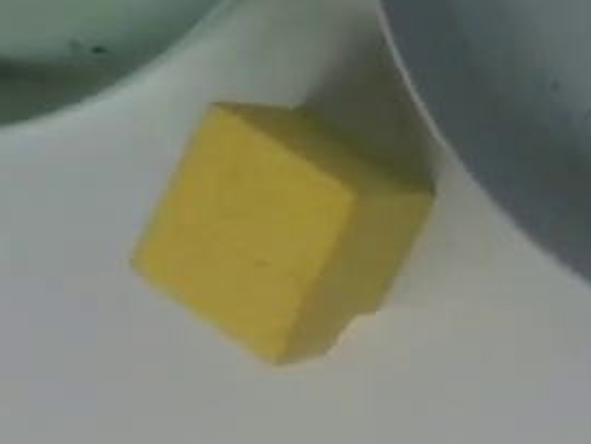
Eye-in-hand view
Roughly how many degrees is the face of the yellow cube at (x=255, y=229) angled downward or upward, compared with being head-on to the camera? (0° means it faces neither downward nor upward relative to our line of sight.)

1° down

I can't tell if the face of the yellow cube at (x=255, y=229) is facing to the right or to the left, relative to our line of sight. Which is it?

Left

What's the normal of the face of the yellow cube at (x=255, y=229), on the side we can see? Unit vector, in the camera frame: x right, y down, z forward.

x=-0.45, y=0.01, z=-0.89

